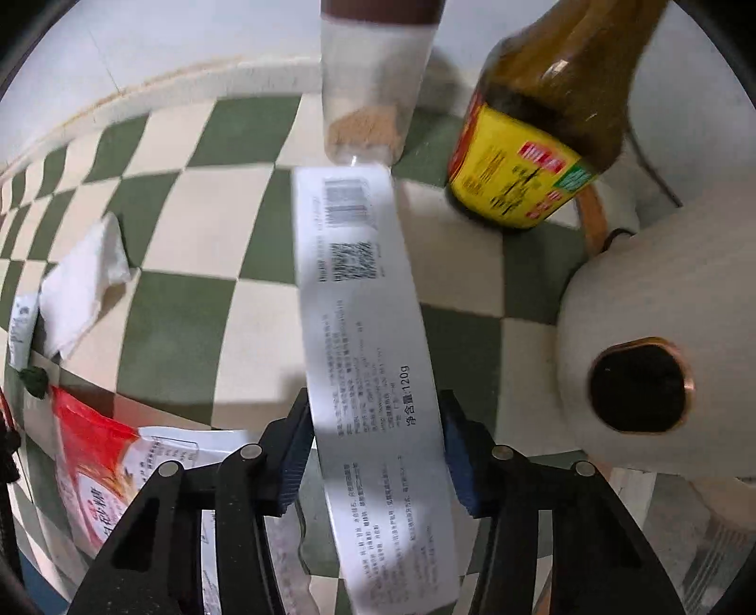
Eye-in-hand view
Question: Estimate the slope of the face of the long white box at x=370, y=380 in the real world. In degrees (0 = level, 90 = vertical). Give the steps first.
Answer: Normal (right, down, forward): [0.15, -0.36, -0.92]
Up: [0.13, -0.27, -0.95]
Result: 6°

